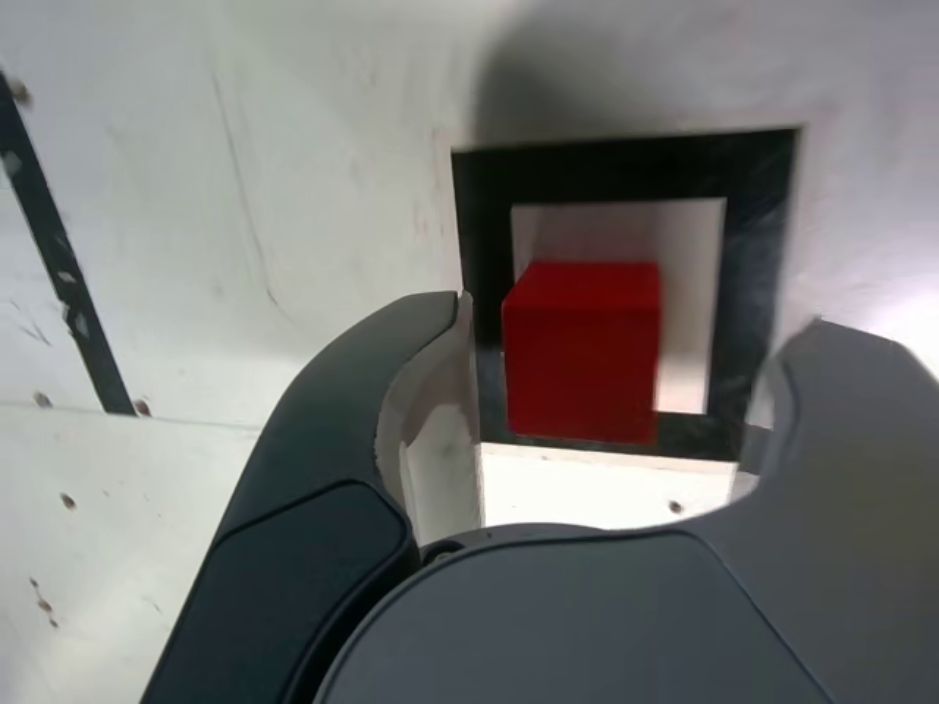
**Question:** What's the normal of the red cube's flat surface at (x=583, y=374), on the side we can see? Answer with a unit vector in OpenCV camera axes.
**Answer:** x=-0.30, y=0.34, z=-0.89

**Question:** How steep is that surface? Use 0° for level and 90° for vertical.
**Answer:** 4 degrees

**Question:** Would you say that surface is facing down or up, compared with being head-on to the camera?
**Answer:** down

